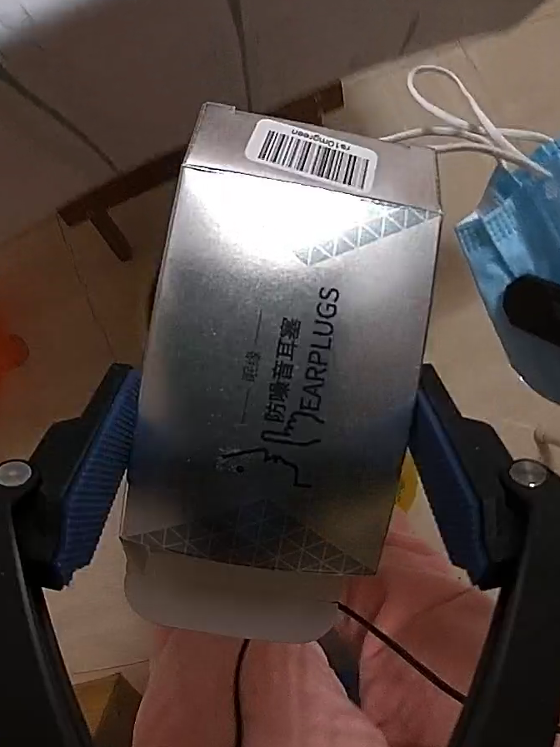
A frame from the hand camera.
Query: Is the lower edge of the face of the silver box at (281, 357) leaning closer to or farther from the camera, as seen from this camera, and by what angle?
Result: 3° farther
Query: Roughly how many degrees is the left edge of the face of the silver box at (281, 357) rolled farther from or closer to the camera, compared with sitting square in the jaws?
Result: 3° closer
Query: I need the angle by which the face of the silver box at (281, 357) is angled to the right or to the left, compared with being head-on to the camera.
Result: 4° right
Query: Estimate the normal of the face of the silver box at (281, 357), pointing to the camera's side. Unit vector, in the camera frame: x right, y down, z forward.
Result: [0.07, 0.09, -0.99]
